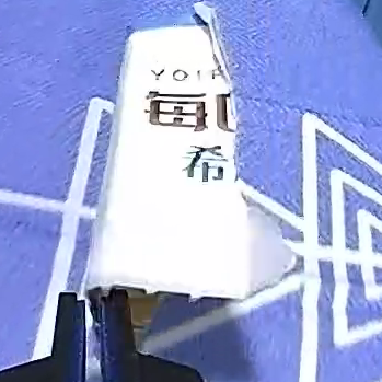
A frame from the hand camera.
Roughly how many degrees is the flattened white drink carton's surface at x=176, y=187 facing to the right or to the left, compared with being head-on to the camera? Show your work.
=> Normal (right, down, forward): x=-0.01, y=-0.62, z=-0.79
Result: To the left by 2°
